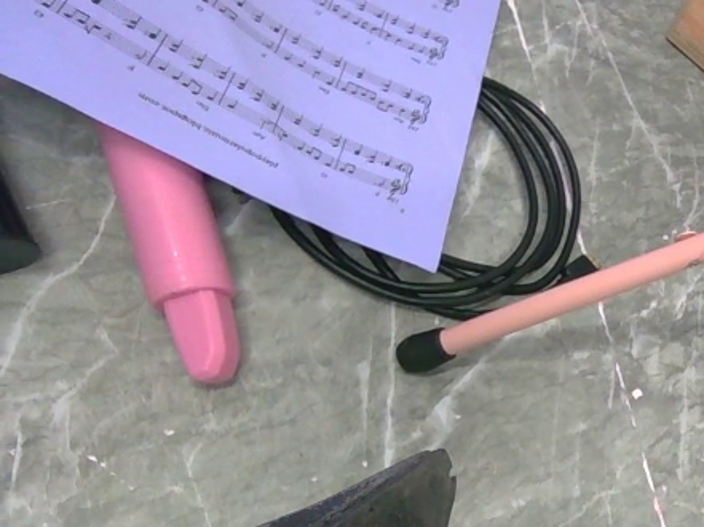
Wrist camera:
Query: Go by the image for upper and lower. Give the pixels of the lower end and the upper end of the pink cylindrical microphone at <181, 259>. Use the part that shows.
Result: <219, 383> and <139, 123>
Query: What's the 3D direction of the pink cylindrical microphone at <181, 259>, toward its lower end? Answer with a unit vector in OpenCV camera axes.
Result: x=0.23, y=0.94, z=-0.26
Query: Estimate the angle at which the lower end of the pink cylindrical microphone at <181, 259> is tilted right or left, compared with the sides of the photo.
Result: 17° right.
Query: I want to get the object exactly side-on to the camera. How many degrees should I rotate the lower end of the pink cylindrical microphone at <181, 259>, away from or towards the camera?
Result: Turn it 17° away from the camera.
